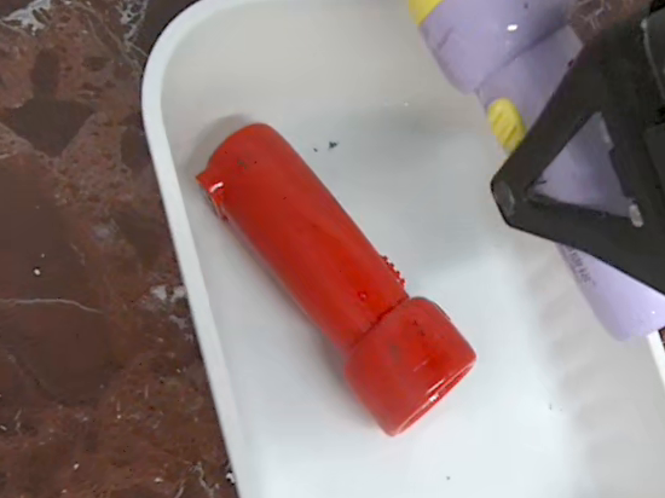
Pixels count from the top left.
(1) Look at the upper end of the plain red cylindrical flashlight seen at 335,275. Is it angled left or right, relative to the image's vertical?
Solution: left
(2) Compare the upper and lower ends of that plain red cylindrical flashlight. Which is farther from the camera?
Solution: the upper end
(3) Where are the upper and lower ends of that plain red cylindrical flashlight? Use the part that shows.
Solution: 226,139 and 437,402
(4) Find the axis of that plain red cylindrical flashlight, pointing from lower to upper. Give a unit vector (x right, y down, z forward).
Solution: [-0.62, -0.73, 0.28]
